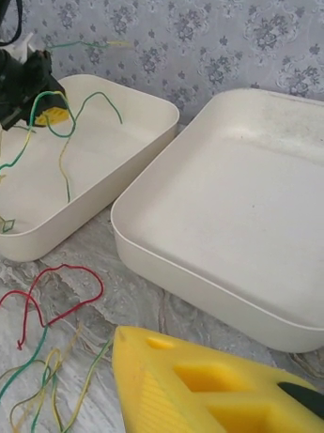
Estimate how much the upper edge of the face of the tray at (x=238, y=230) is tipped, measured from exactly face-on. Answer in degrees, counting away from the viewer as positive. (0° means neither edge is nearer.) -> 41
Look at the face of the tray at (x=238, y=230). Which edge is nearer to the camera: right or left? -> The left edge
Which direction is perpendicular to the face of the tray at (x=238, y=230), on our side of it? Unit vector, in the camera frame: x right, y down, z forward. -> (0.07, -0.66, -0.74)
